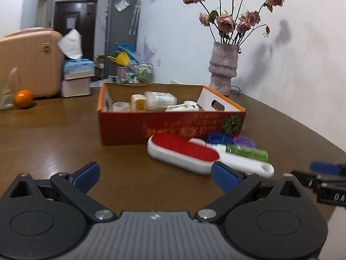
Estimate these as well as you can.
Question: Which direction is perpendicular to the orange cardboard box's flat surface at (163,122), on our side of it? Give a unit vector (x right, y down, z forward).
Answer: (0.31, 0.51, -0.80)

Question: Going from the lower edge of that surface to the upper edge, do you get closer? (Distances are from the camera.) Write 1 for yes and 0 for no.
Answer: 1

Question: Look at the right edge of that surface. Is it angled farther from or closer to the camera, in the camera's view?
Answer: farther from the camera

